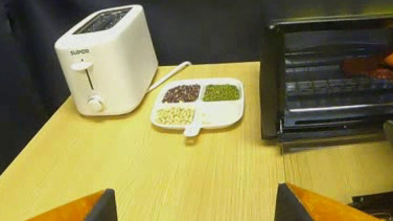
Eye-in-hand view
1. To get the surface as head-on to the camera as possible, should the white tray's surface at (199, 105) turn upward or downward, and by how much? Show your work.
Normal (right, down, forward): (-0.11, -0.78, -0.62)
Result: Turn it 53° downward
